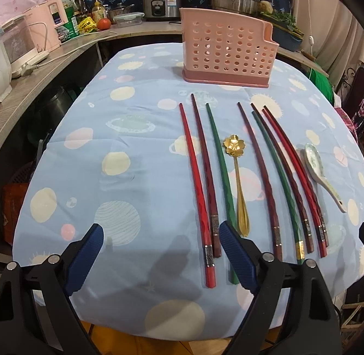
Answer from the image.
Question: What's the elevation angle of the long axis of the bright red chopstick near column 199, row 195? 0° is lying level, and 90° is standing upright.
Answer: 0 degrees

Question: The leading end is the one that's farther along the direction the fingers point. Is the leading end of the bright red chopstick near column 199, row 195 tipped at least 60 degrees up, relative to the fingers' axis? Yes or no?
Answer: no

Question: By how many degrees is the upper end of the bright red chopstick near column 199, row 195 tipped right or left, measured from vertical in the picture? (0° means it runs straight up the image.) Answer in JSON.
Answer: {"direction": "left", "degrees": 10}

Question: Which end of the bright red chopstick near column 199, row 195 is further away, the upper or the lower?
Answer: upper

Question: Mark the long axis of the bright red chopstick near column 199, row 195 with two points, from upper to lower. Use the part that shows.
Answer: column 179, row 103 and column 211, row 288

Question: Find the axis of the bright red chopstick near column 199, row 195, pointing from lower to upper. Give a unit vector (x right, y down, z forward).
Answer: x=-0.12, y=-0.86, z=0.49

